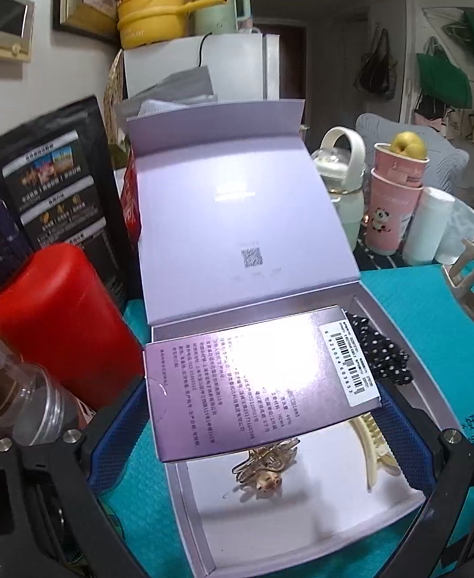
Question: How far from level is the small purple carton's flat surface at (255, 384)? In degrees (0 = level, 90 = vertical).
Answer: 15 deg

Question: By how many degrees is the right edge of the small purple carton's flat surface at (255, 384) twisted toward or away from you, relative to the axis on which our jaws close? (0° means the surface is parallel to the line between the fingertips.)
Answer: away by 2 deg

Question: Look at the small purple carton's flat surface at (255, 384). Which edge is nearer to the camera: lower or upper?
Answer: lower

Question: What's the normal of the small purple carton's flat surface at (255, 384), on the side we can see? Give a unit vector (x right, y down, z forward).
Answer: [-0.03, -0.55, -0.84]

